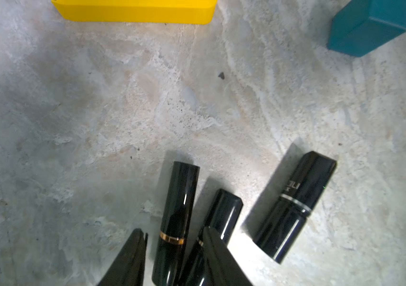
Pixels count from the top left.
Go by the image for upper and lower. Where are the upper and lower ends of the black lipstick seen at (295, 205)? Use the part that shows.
(323, 155) and (267, 254)
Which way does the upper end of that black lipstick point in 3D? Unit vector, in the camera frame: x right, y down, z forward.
[0.52, -0.84, 0.13]
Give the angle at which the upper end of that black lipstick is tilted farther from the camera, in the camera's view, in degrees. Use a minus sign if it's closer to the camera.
6
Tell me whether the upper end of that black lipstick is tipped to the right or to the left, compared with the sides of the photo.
right
